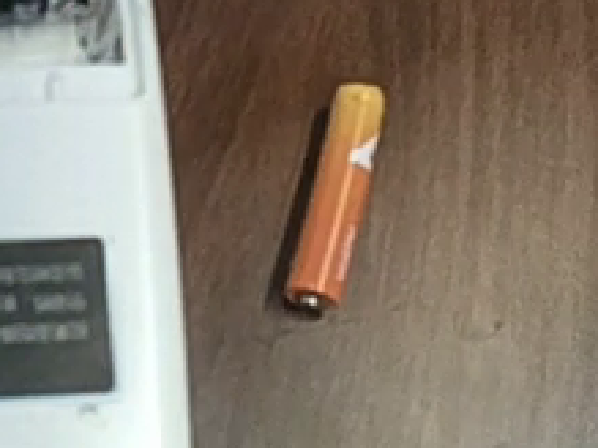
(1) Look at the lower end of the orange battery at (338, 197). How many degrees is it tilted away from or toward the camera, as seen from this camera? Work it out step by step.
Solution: Ends: lower (309, 310); upper (363, 84)
Axis, upper to lower (right, down, forward): [-0.23, 0.89, -0.40]
Result: 26° toward the camera
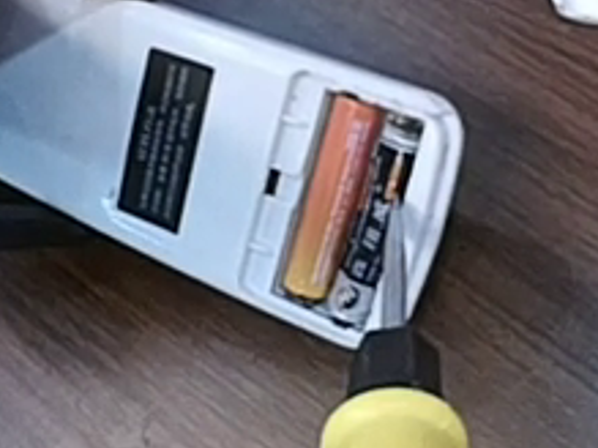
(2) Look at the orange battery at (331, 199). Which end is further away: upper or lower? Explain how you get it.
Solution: Ends: upper (360, 99); lower (301, 300)
Axis, lower to upper (right, down, forward): [0.26, -0.92, -0.29]
Result: the lower end
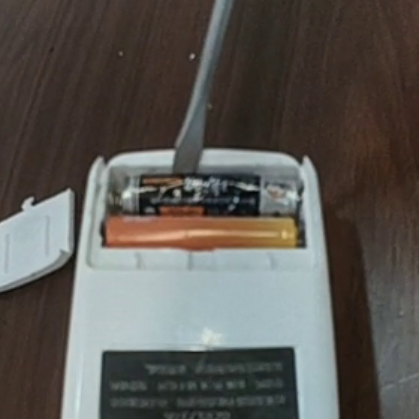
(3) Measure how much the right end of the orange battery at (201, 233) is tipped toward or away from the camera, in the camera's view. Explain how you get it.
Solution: Ends: right (297, 234); left (105, 232)
Axis, left to right (right, down, forward): [1.00, 0.01, 0.04]
Result: 2° away from the camera
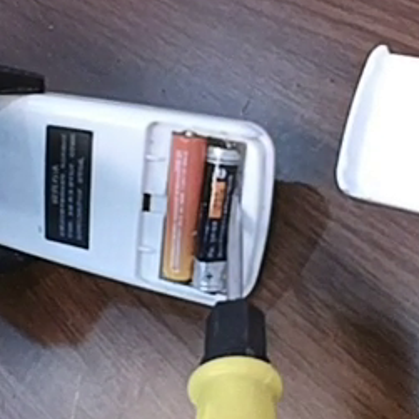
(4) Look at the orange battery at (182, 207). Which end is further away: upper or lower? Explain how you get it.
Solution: Ends: upper (189, 132); lower (175, 281)
Axis, lower to upper (right, down, forward): [0.10, -0.95, -0.28]
Result: the lower end
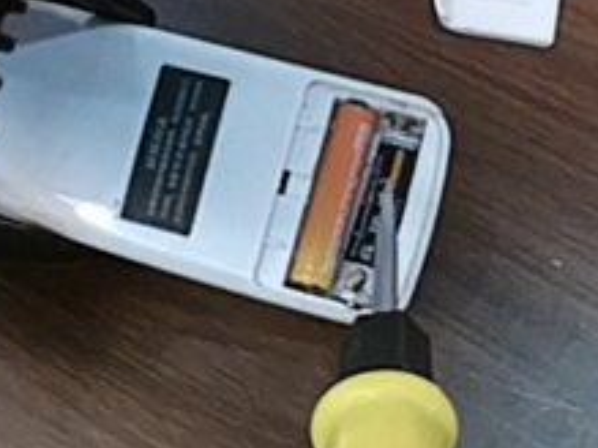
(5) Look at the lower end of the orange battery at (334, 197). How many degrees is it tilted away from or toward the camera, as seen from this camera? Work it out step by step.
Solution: Ends: lower (306, 290); upper (361, 103)
Axis, upper to lower (right, down, forward): [-0.29, 0.96, -0.01]
Result: 3° toward the camera
